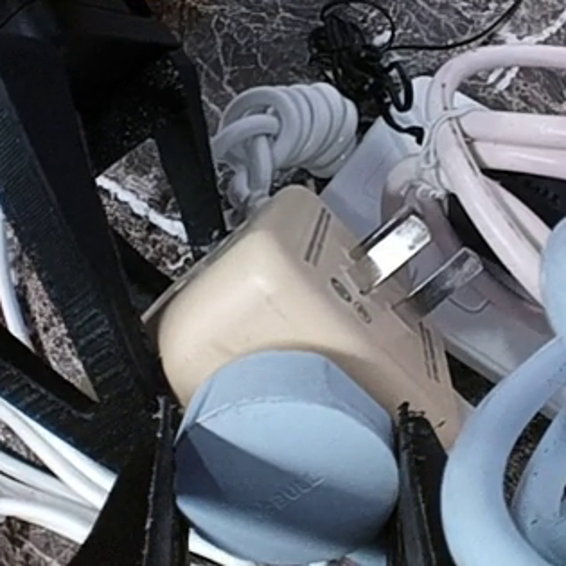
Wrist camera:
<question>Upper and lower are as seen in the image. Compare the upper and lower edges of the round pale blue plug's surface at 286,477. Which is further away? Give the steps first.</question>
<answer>Normal (right, down, forward): (-0.05, 0.31, -0.95)
Result: lower</answer>
